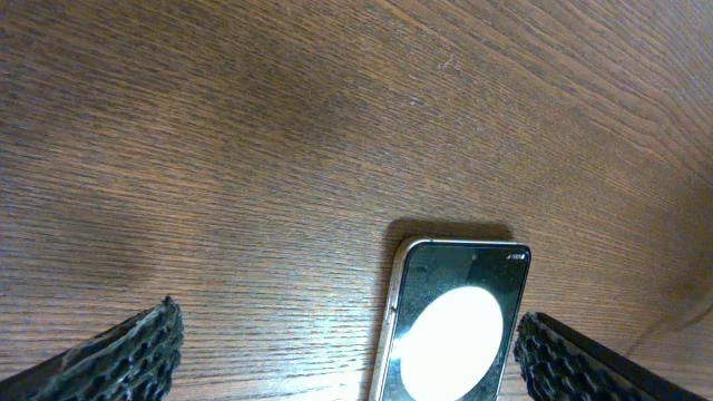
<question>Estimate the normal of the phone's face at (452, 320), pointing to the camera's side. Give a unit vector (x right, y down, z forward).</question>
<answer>x=0.40, y=0.19, z=-0.90</answer>
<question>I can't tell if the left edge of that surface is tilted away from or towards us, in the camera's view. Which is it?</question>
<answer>towards us</answer>
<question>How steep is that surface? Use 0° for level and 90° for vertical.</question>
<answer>3 deg</answer>
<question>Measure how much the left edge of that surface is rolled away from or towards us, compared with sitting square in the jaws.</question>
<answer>towards us by 24 deg</answer>
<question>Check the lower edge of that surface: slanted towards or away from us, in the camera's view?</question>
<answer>away from us</answer>
